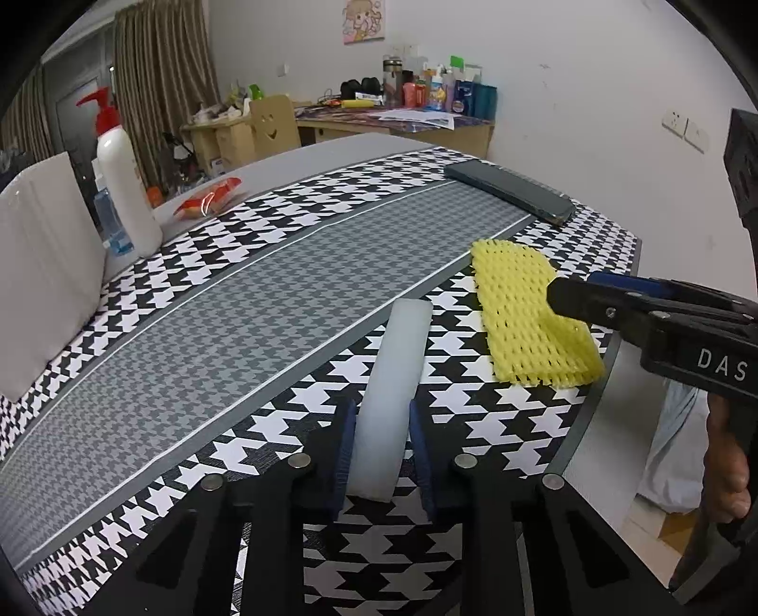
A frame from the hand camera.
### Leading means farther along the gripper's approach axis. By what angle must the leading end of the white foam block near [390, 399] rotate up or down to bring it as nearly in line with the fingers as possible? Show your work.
Ends: upper [414, 298]; lower [365, 498]
Axis, lower to upper (right, down, forward): [0.23, -0.70, 0.67]
Fingers: [0.00, -0.19, 0.98]
Result: turn it down by 35 degrees

